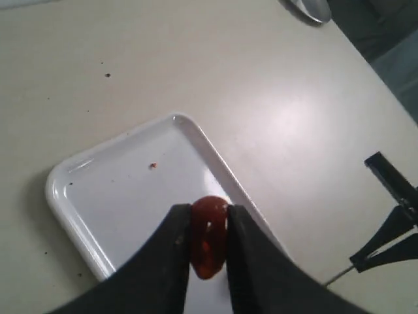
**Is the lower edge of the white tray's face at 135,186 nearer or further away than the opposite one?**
nearer

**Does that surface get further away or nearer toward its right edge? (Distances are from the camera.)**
further away

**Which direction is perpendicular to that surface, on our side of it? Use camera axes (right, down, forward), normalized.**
x=0.56, y=-0.40, z=-0.73

